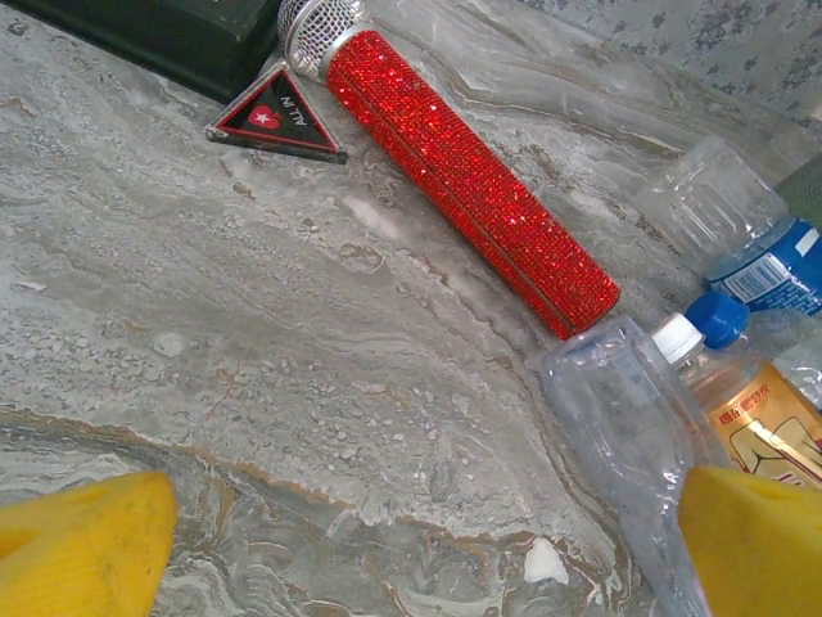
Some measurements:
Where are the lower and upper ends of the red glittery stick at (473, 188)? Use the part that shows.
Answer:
(597, 320) and (339, 48)
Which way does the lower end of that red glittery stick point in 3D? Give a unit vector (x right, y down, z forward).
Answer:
x=0.68, y=0.73, z=-0.05
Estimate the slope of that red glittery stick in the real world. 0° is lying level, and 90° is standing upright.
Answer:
2°
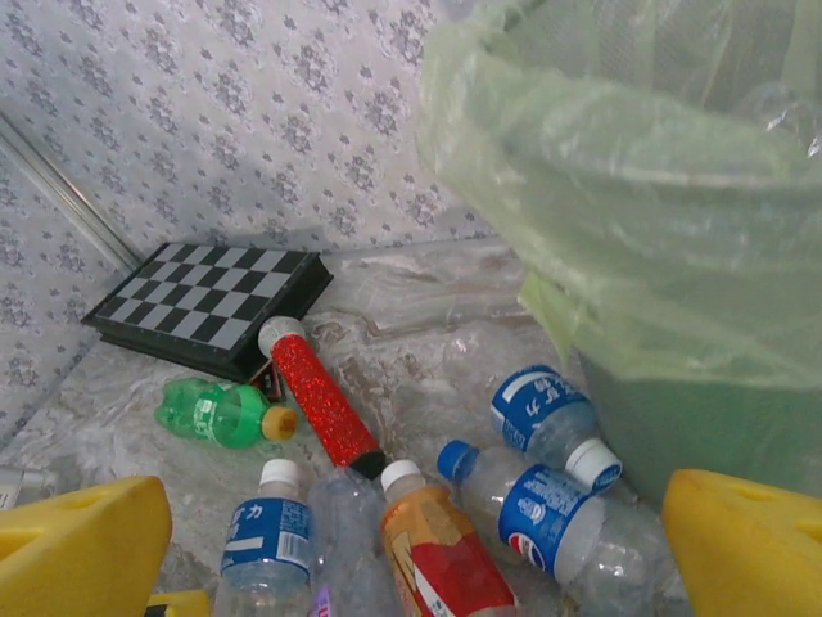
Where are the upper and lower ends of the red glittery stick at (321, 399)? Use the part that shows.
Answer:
(280, 338) and (362, 462)
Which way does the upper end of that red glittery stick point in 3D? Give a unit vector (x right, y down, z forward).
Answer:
x=-0.52, y=-0.47, z=0.71
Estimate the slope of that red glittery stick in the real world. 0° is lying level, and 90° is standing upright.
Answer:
2°
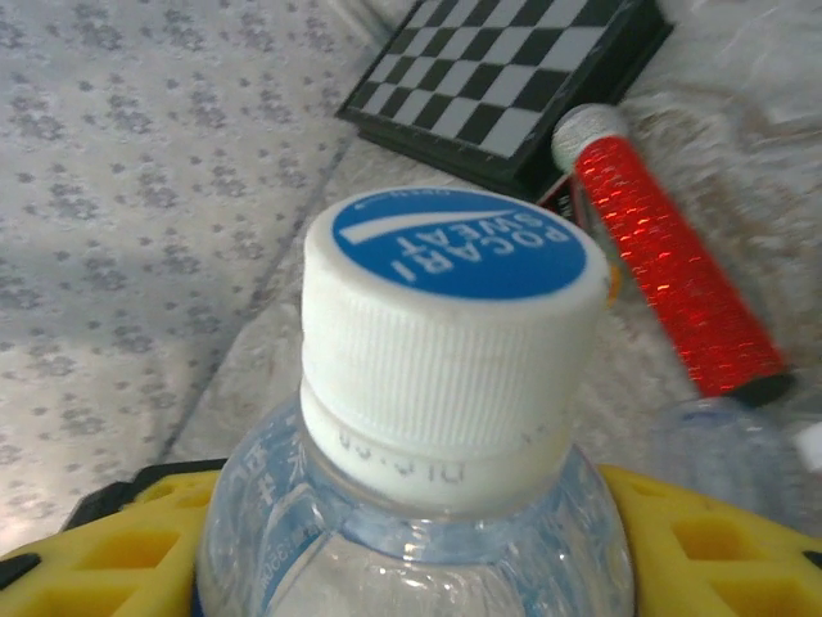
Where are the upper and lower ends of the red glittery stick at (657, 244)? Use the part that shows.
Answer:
(572, 112) and (747, 387)
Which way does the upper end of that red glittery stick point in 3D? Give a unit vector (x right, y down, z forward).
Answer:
x=-0.16, y=-0.78, z=0.60
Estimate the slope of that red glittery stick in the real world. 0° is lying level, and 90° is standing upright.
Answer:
3°
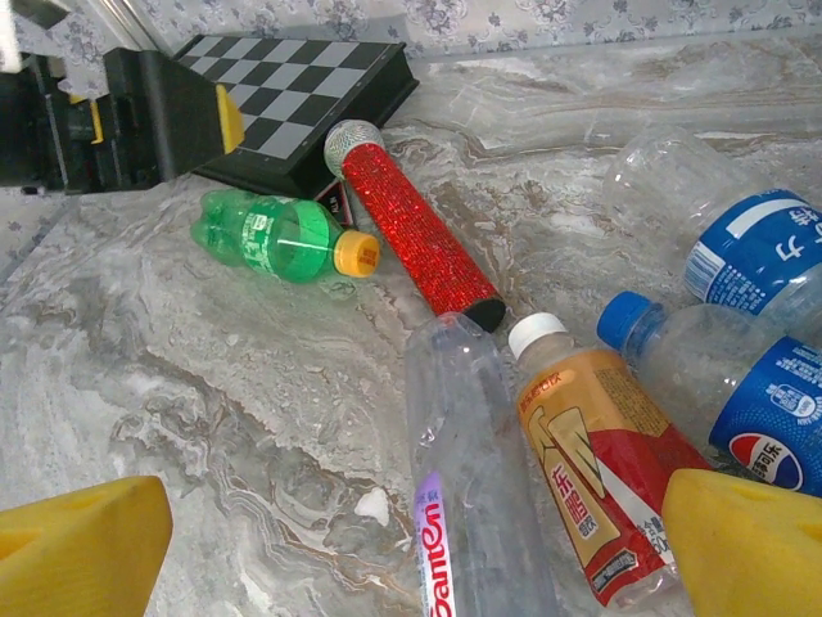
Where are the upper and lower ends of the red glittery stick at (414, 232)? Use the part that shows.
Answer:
(335, 126) and (488, 333)
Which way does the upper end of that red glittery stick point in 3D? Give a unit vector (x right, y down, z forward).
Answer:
x=-0.43, y=-0.67, z=0.60
